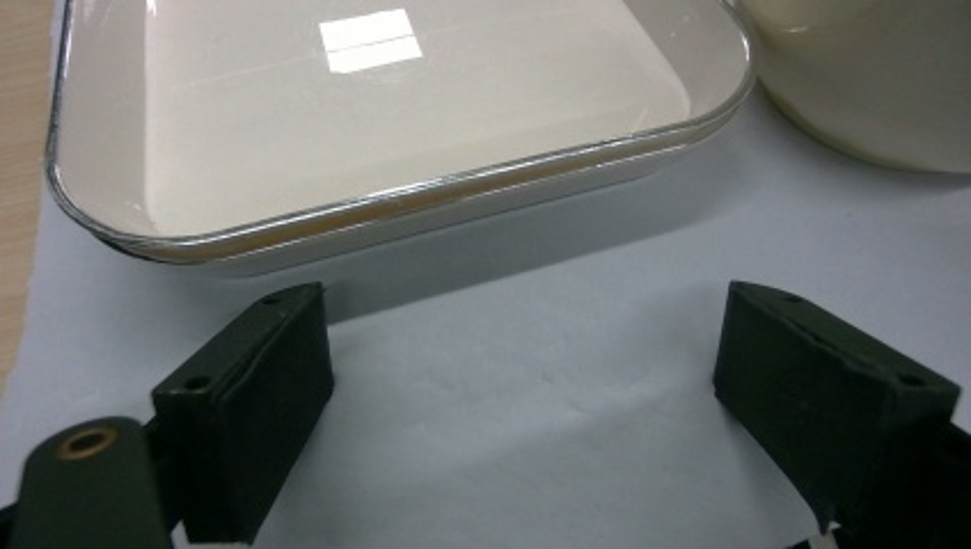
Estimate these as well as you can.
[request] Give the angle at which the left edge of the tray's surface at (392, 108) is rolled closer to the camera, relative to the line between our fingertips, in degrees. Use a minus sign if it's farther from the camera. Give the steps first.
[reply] Normal (right, down, forward): [0.02, -0.45, -0.89]
Line between the fingertips: [1.00, 0.00, 0.00]
Result: 1
